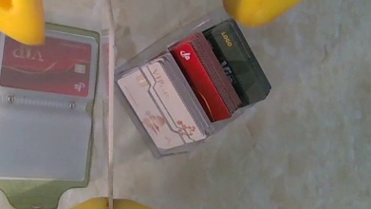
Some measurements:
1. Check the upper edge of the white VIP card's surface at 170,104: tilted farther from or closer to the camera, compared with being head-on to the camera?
closer
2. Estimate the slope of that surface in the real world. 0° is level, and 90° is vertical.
61 deg
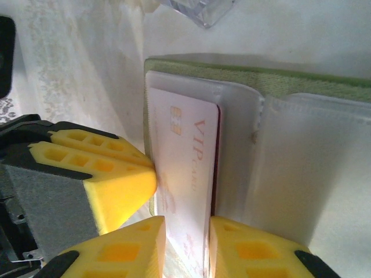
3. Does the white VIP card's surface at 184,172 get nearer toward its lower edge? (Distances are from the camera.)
no
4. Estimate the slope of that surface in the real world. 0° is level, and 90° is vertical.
4 deg
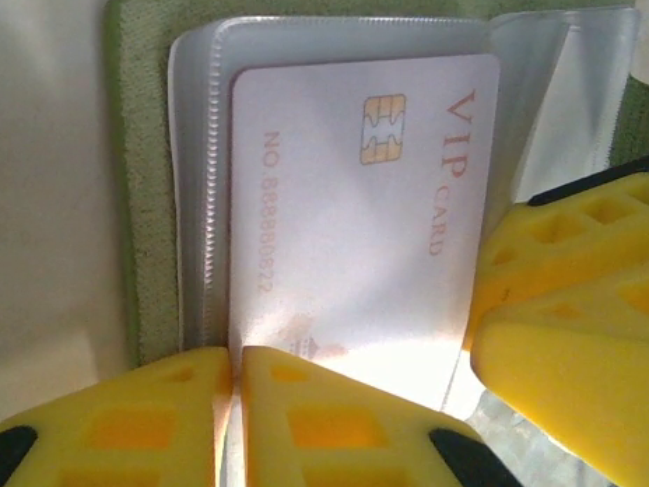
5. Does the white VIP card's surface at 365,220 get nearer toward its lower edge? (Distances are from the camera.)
no
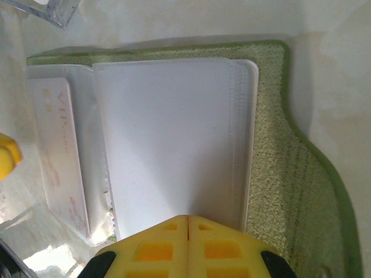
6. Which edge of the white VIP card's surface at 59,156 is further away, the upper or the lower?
lower
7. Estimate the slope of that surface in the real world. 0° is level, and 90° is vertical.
4 deg
